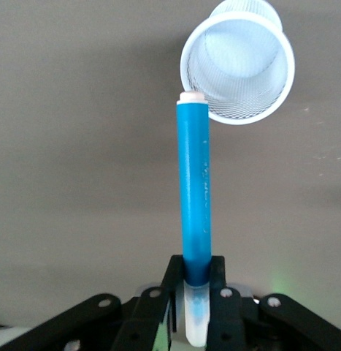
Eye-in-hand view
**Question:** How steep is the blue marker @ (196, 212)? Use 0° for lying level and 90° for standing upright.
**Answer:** 26 deg.

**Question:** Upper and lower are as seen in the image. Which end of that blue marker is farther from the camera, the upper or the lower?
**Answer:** The lower end.

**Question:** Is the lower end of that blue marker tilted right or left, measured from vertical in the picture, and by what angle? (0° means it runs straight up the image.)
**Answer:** Right by 1 deg.

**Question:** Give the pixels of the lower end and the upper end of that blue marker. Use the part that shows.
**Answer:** (198, 346) and (194, 91)

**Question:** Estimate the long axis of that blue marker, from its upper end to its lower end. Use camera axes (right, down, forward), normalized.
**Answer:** (0.03, 0.98, 0.21)

